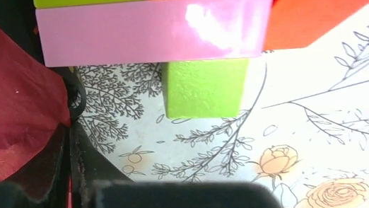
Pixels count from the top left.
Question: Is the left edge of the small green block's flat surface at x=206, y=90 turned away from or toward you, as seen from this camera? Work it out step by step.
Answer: Normal (right, down, forward): (0.13, 0.57, -0.81)
Result: Toward me

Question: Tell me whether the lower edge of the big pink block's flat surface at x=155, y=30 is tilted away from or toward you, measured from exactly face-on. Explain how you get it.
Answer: Normal (right, down, forward): (0.16, 0.56, -0.81)
Result: Away from me

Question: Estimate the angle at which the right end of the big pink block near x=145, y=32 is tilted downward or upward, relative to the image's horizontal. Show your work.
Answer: Ends: right x=272, y=20; left x=39, y=43
Result: 6 degrees upward

